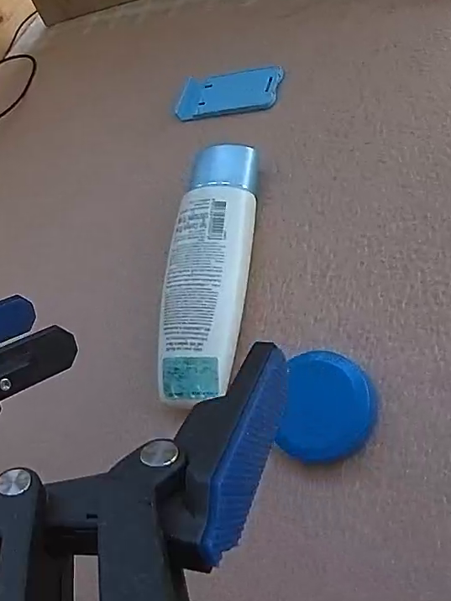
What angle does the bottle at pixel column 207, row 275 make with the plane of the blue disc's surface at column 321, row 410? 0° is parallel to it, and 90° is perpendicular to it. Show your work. Ends: upper column 234, row 143; lower column 187, row 407
Axis, lower to upper (right, down, forward): x=0.16, y=-0.95, z=0.26
Other normal: x=-0.52, y=-0.32, z=-0.79
Result: 1 degree
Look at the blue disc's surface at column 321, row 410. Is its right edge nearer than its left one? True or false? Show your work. Normal (right, down, forward): x=-0.52, y=-0.32, z=-0.79
Result: true
